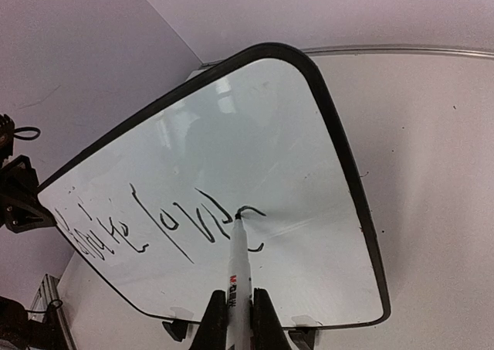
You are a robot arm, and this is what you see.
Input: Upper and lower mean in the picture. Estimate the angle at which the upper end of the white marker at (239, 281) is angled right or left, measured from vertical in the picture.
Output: 0°
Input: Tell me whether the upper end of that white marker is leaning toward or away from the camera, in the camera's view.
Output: away
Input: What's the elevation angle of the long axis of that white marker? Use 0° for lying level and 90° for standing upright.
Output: 32°
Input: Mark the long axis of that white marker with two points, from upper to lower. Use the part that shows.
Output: (239, 212) and (238, 349)
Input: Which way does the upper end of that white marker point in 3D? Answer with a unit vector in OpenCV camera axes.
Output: (-0.03, -0.24, 0.97)
